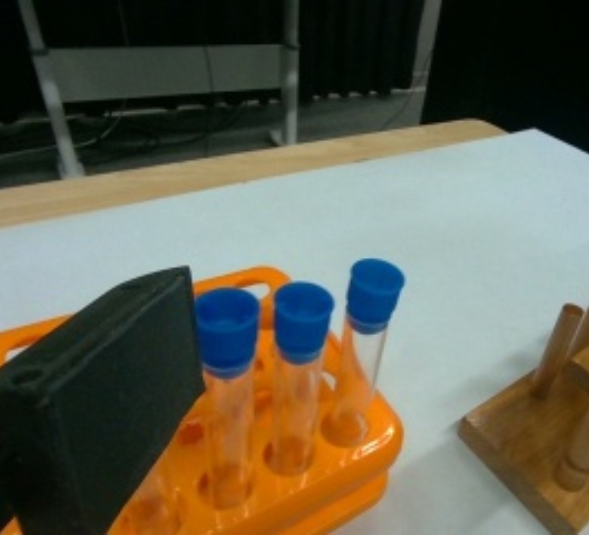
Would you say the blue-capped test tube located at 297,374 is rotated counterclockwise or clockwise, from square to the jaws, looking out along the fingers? Clockwise
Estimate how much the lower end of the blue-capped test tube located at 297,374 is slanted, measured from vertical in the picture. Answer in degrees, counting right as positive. -4
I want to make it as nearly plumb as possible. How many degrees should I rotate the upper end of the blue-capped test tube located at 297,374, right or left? Turn it 1° left
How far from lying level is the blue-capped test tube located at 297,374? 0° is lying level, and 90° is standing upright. 89°
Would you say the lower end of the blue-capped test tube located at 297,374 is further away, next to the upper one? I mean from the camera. Yes
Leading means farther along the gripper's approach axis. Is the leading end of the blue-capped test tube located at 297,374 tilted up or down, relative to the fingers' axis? Down
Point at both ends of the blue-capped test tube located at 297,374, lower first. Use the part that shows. 290,473 and 304,283
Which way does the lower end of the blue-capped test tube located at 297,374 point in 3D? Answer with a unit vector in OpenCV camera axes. x=-0.05, y=0.79, z=0.61
